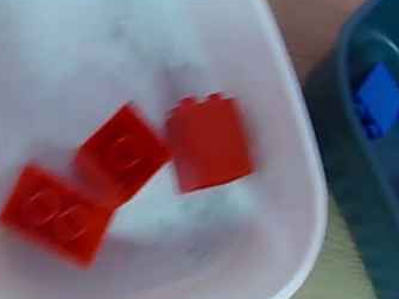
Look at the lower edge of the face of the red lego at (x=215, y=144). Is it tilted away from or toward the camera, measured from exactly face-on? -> toward the camera
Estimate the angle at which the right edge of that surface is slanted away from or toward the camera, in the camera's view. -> 24° away from the camera
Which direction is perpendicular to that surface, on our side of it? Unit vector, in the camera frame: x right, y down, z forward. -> [0.37, -0.19, -0.91]
